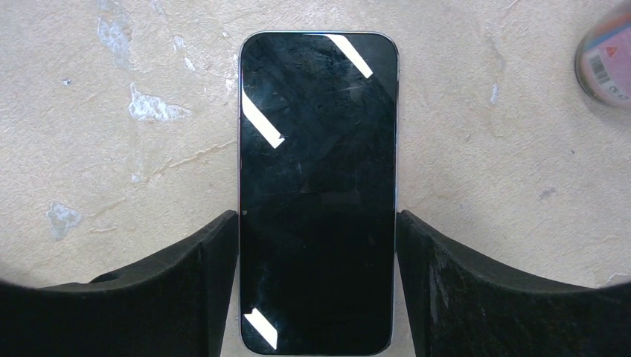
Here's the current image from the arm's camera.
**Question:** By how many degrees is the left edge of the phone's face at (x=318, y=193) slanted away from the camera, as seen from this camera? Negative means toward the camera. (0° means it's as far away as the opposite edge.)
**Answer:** 1

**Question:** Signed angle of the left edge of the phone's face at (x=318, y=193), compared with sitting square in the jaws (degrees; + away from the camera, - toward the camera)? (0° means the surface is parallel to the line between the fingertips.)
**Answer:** 0

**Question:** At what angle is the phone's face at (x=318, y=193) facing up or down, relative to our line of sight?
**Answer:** 5 deg down

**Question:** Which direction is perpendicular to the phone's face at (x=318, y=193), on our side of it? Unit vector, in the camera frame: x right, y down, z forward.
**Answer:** [-0.03, 0.05, -1.00]

